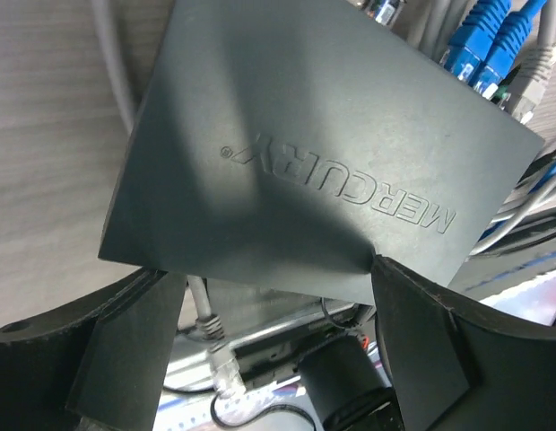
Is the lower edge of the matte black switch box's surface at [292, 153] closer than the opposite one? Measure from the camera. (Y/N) N
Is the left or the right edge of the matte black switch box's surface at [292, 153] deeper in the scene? right
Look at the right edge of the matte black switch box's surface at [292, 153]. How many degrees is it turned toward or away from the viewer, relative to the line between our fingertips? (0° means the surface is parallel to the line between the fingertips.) 17° away
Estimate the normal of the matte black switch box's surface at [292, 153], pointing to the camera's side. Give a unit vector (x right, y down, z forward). (0.29, 0.43, -0.85)
